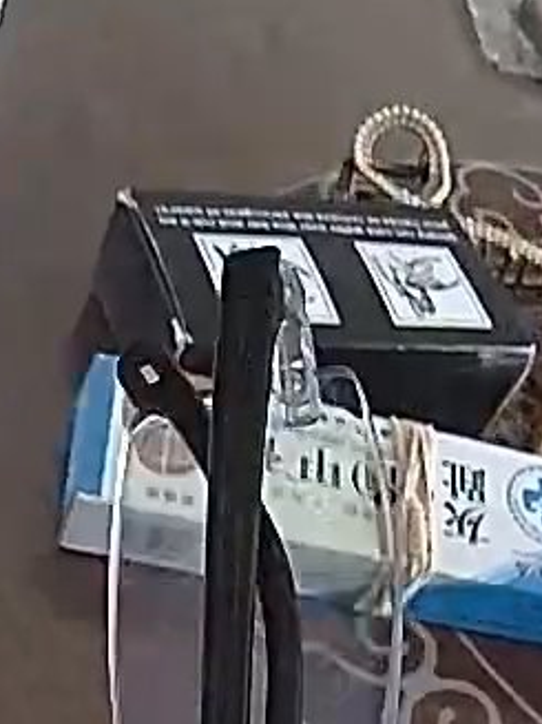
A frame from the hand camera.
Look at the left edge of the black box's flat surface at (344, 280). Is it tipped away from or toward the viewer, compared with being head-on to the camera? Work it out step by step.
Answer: Normal (right, down, forward): x=0.34, y=-0.67, z=-0.65
Result: Toward
